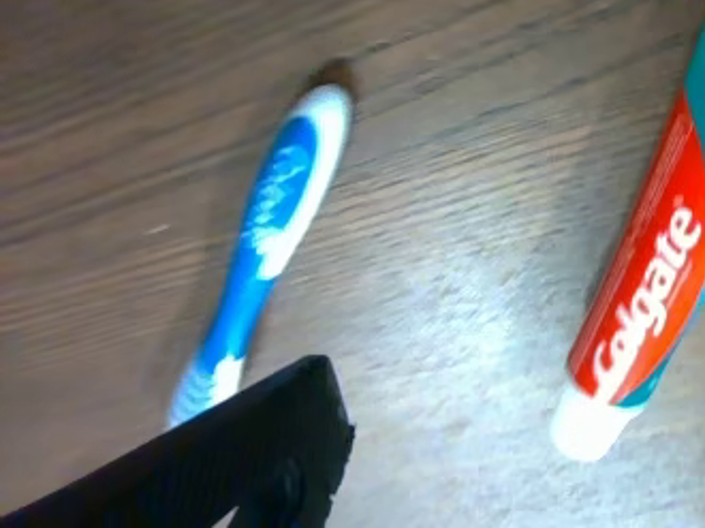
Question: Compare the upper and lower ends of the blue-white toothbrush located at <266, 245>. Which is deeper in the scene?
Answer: lower

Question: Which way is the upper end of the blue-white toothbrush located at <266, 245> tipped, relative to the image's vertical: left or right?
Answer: right

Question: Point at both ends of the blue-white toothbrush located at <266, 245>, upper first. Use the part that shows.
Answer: <334, 84> and <188, 429>

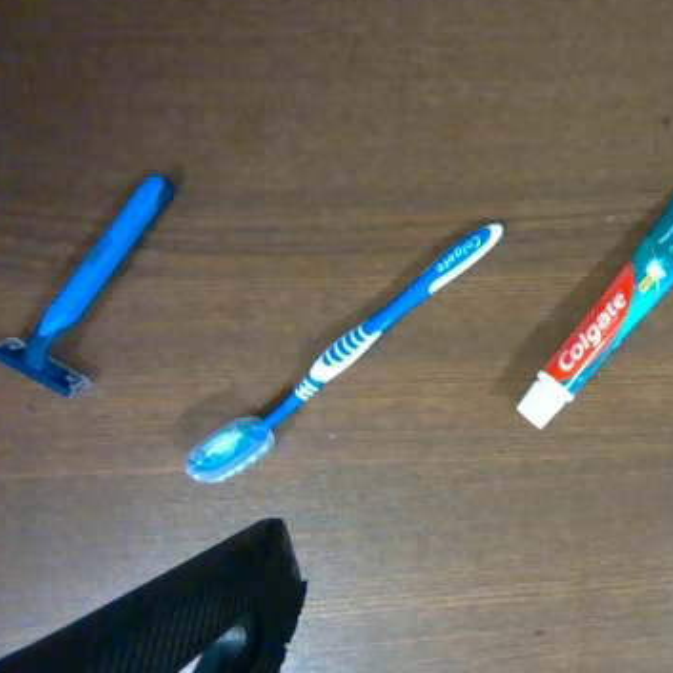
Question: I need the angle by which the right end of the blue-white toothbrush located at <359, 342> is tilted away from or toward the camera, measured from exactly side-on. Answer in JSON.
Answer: {"direction": "toward", "degrees": 12}

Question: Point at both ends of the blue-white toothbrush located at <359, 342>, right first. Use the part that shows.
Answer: <497, 222> and <198, 483>

